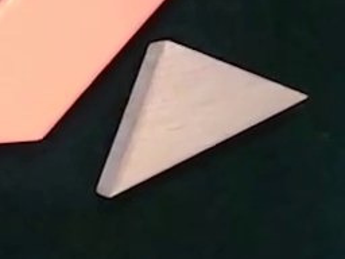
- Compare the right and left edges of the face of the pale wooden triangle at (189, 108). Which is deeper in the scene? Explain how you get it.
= Normal (right, down, forward): (0.43, 0.08, -0.90)
Result: Right.
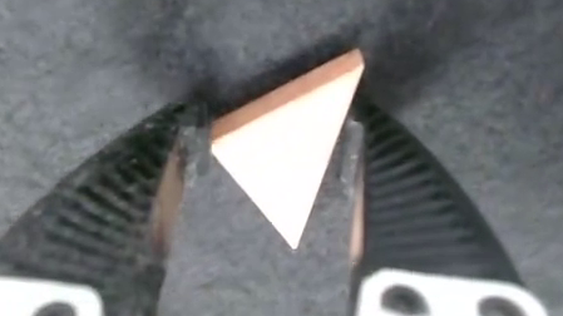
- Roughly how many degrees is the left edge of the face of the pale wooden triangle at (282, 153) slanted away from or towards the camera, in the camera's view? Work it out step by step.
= Normal (right, down, forward): (0.06, 0.69, -0.72)
Result: 5° towards.
